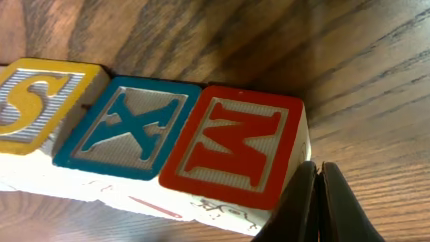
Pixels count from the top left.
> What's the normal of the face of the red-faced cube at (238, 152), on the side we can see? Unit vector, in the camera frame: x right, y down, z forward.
(-0.22, -0.51, -0.83)
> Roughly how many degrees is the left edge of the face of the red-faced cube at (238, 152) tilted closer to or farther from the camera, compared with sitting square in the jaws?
closer by 1°
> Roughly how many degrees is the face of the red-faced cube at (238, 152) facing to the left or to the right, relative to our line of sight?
left by 11°
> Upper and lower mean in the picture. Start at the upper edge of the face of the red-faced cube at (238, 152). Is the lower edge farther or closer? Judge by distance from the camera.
closer
